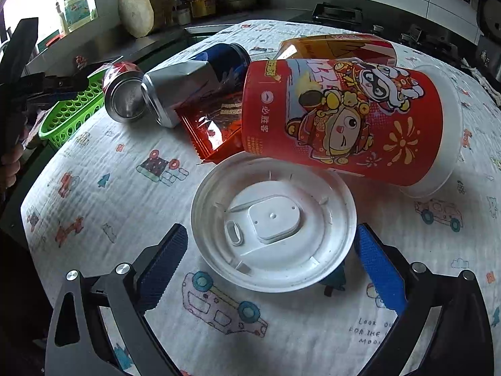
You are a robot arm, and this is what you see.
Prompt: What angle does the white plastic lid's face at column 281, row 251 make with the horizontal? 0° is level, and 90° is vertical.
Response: 6°

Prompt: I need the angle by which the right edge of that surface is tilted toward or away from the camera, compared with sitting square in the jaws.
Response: Toward the camera by 3°

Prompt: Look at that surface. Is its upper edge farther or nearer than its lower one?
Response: Farther

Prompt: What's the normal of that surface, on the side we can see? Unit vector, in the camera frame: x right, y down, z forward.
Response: (-0.12, -0.48, -0.87)

